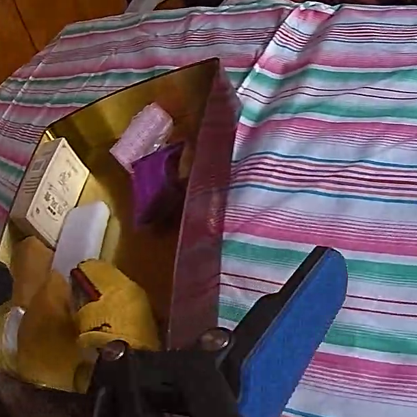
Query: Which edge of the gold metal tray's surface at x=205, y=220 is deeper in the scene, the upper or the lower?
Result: The upper edge
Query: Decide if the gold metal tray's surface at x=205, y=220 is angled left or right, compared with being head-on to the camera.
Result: Right
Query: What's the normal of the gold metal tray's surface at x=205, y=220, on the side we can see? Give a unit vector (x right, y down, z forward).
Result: [0.87, -0.16, -0.46]
